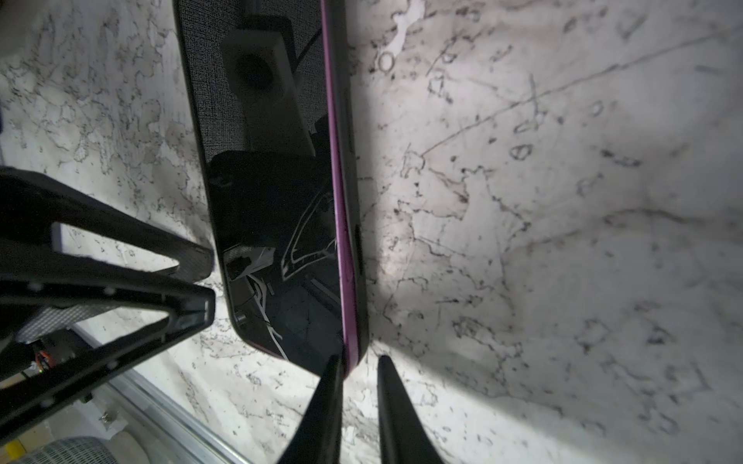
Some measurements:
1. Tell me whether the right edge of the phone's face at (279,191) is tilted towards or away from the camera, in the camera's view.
Towards
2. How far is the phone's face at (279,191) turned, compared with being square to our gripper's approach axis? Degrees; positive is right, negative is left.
-22
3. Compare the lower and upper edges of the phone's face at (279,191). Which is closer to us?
The upper edge
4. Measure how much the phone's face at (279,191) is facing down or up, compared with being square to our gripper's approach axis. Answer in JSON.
{"direction": "up", "degrees": 11}
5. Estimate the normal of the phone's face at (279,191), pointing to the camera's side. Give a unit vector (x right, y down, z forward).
x=-0.32, y=0.27, z=-0.91
